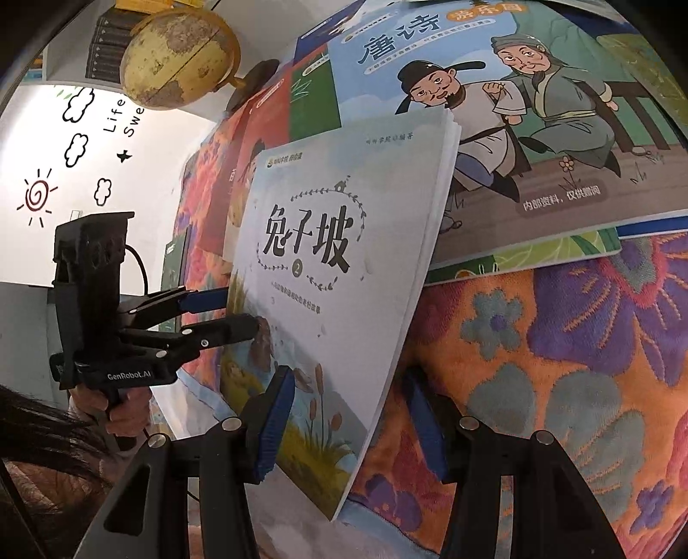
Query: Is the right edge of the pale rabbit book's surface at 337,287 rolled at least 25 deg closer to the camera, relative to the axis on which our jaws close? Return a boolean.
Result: True
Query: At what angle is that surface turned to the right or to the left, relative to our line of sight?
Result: To the left by 45 deg.
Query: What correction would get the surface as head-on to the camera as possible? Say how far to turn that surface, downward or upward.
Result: Turn it downward by 4 deg.
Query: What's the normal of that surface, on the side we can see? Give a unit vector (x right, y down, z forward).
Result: [-0.69, -0.07, -0.72]
